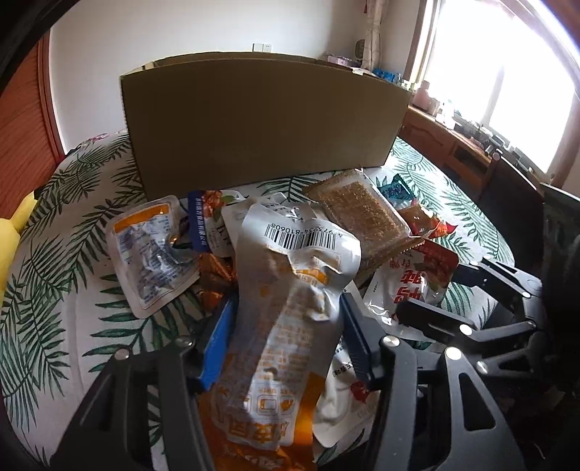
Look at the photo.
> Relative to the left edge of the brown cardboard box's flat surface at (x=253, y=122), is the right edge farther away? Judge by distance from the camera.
Yep
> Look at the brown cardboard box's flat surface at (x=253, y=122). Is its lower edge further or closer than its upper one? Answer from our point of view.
Further
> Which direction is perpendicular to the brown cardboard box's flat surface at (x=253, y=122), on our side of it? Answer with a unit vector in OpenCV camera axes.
(0.44, 0.74, -0.51)
